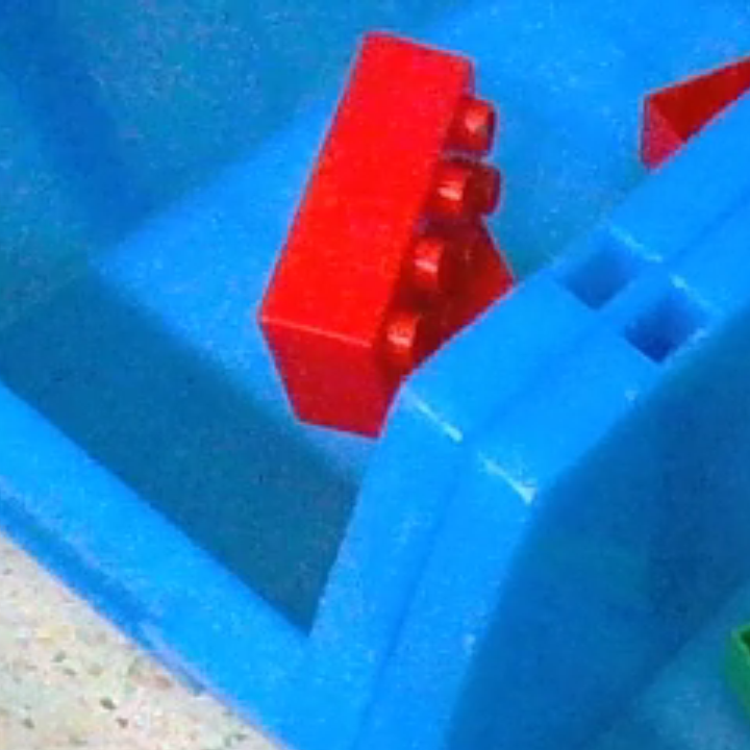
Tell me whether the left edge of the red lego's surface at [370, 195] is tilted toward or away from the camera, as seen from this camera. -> Away from the camera.
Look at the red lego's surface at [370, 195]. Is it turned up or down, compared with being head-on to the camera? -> Up.
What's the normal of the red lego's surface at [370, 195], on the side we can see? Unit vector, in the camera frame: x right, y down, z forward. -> (-0.13, -0.54, -0.83)
